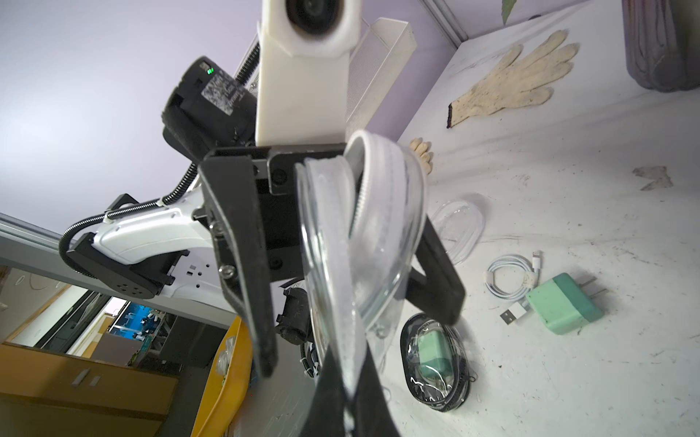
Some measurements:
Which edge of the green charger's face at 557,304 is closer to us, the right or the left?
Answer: the right edge
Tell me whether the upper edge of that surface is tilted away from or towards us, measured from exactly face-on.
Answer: away from us
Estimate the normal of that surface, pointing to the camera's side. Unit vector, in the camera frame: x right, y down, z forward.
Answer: [-0.79, -0.46, -0.41]
